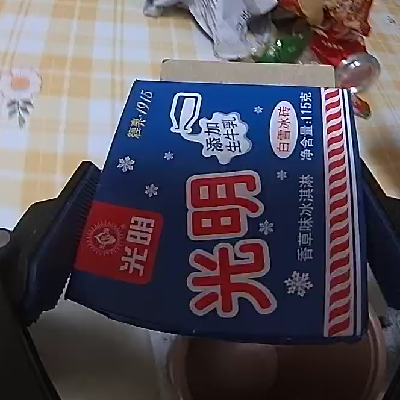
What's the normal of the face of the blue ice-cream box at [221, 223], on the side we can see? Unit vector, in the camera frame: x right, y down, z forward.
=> x=-0.10, y=-0.46, z=-0.88
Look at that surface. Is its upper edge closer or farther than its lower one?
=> farther
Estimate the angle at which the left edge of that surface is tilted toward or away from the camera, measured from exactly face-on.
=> 4 degrees away
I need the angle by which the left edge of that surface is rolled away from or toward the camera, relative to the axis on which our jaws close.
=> 4 degrees away
